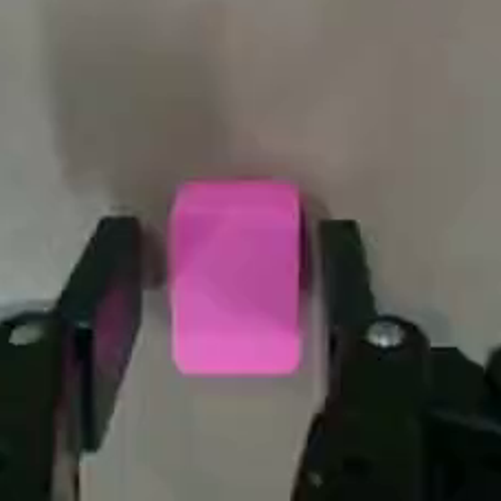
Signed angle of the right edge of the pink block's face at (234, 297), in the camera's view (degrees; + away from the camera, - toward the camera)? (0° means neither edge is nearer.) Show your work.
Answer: Normal (right, down, forward): (-0.03, 0.34, -0.94)
Result: -3
